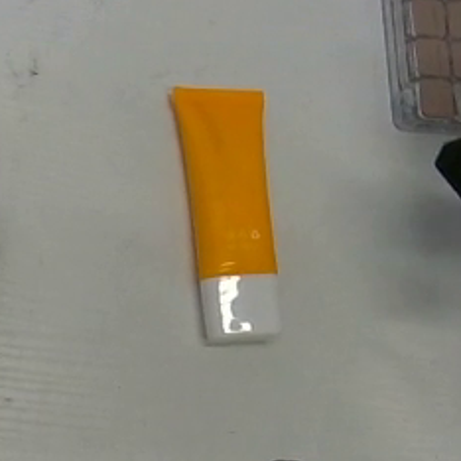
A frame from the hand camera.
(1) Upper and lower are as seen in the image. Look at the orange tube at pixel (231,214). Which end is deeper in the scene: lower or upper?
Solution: upper
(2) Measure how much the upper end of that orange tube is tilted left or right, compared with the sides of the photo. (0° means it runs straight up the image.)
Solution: left by 6°
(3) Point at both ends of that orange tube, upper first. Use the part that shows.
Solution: (216,78) and (245,343)
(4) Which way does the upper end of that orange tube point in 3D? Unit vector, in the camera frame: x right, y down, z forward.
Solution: x=-0.12, y=-0.94, z=0.31
